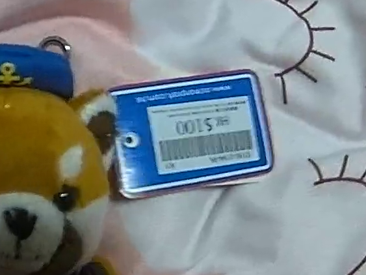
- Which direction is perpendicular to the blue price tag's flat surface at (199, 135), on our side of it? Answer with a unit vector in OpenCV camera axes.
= x=0.15, y=-0.15, z=-0.98
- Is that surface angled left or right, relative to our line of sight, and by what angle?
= Right by 11 degrees
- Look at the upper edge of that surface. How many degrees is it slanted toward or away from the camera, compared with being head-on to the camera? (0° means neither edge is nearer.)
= Away by 9 degrees
